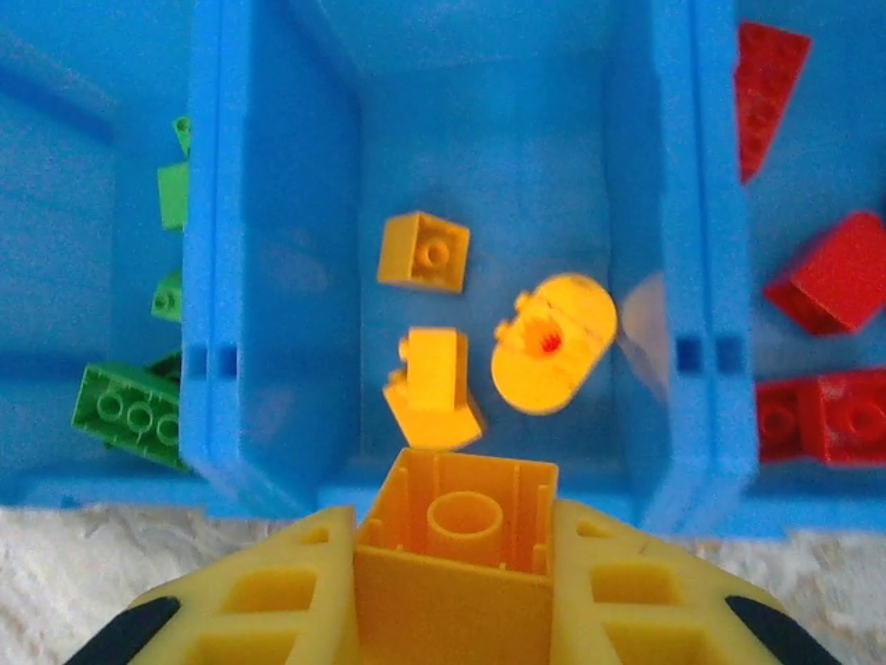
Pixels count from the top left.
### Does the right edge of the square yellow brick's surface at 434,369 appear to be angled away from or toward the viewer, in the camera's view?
toward the viewer

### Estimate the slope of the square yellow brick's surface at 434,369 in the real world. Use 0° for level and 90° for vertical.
11°

